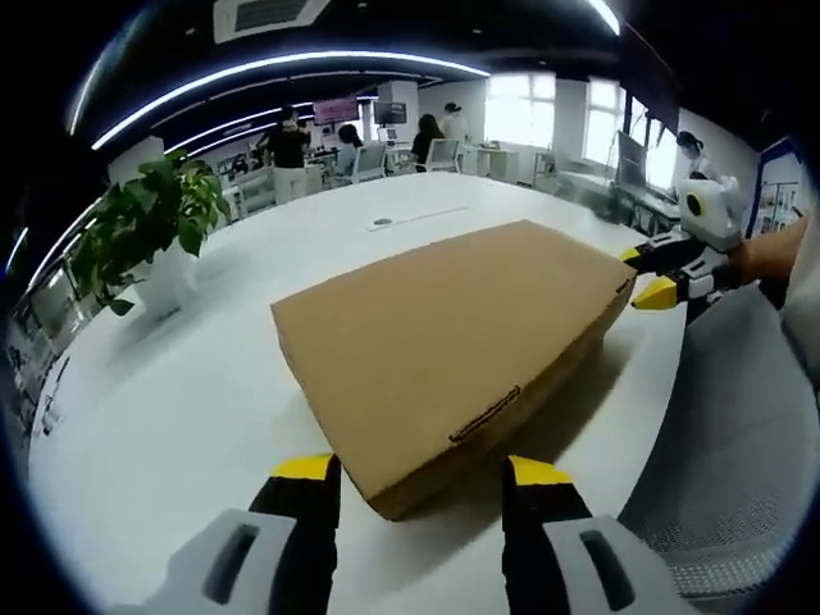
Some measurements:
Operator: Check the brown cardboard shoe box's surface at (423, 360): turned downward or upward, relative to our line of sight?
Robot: up
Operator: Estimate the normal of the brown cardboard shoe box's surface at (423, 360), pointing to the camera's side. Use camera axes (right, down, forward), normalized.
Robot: x=-0.06, y=-0.79, z=-0.61
